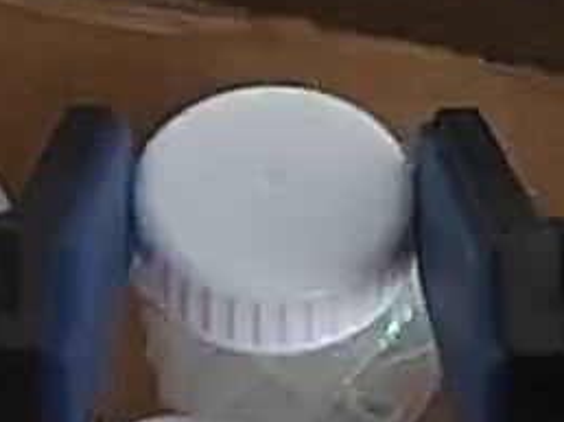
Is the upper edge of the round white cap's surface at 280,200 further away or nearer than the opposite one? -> further away
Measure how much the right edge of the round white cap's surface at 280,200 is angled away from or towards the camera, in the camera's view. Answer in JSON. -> {"direction": "away", "degrees": 2}
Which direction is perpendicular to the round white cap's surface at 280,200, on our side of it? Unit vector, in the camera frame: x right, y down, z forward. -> [0.03, -0.64, -0.76]
